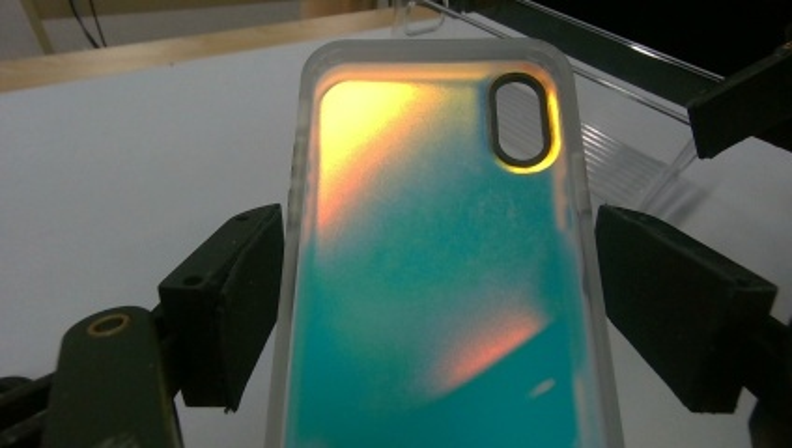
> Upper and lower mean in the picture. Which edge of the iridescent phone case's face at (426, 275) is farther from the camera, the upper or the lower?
upper
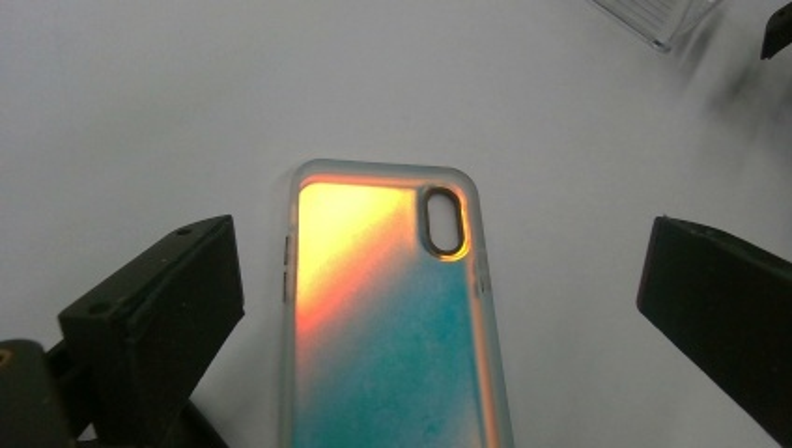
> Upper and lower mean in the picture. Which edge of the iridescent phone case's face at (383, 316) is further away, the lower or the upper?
upper
